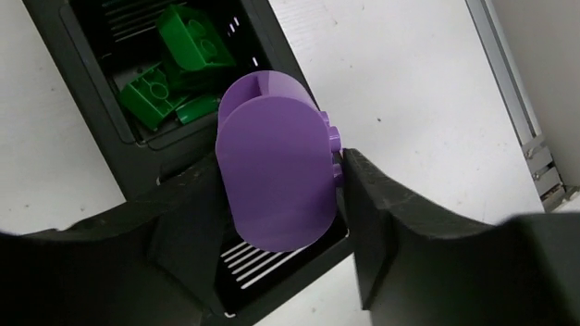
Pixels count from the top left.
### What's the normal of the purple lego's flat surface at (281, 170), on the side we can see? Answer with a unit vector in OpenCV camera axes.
[0.04, 0.40, -0.91]

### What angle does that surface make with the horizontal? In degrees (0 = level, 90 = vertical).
28 deg

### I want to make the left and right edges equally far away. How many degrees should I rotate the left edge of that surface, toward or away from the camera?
turn it away from the camera by 1 deg

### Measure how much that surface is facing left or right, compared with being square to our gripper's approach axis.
right by 4 deg

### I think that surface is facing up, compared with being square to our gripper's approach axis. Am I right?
yes

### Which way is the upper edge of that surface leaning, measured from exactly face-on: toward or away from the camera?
toward

